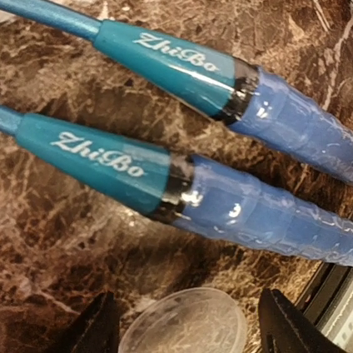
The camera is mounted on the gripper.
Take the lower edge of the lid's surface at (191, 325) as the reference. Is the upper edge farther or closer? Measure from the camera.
Closer.
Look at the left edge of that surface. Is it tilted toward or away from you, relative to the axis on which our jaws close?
Toward.
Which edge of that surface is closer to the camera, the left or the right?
Left.
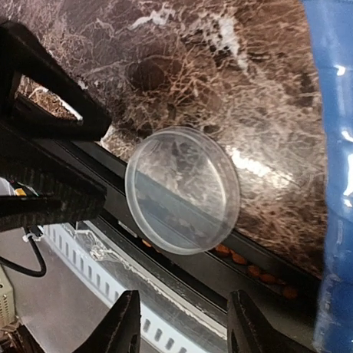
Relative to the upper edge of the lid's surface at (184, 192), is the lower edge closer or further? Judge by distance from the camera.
Further.
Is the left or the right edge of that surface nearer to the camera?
Right.
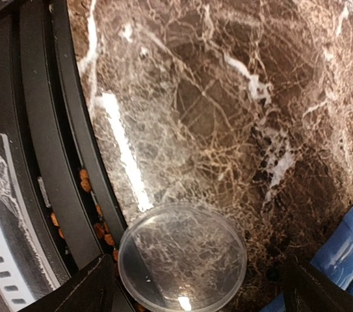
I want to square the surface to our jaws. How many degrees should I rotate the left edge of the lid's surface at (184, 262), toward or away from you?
Turn it away from me by 2 degrees.
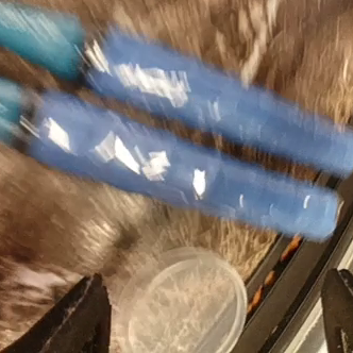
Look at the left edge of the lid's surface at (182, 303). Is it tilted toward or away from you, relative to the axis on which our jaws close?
Toward.
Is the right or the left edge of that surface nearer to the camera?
Left.
